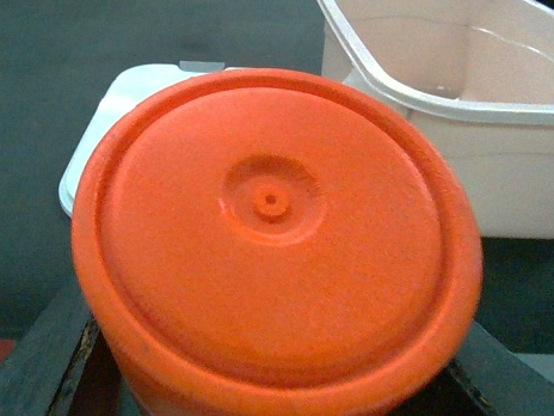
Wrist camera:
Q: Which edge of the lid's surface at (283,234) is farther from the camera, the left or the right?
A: Right.
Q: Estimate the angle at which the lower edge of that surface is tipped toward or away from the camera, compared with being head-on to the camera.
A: 5° toward.
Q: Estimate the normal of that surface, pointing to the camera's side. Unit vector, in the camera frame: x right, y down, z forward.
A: (0.17, -0.15, -0.97)
